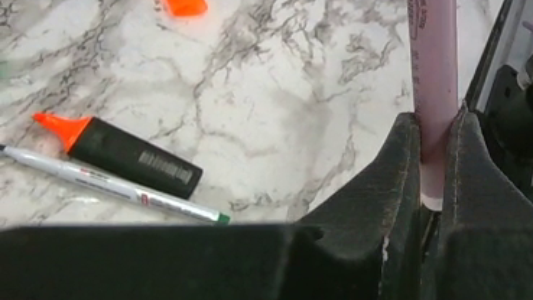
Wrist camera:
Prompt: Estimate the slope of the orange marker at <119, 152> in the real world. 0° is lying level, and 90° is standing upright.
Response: 2 degrees

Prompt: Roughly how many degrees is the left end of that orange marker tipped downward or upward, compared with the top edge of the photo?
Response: 24 degrees upward

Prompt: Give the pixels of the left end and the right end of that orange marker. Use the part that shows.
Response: <35, 114> and <195, 186>

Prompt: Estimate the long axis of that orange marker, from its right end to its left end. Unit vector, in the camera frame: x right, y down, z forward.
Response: [-0.87, -0.46, -0.16]

